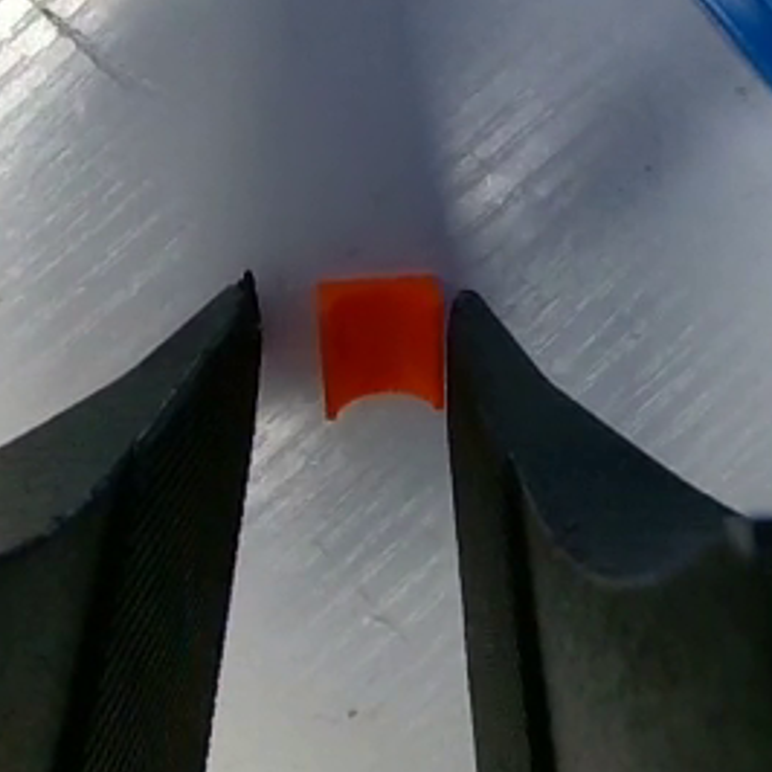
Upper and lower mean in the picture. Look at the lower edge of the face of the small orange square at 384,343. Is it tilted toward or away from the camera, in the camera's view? away
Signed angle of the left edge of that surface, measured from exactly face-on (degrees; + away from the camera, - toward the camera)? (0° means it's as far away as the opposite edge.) -4
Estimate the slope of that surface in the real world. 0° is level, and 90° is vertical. 4°
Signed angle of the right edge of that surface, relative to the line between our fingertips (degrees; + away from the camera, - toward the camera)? 4
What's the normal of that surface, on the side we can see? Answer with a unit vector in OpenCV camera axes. (0.06, 0.39, -0.92)
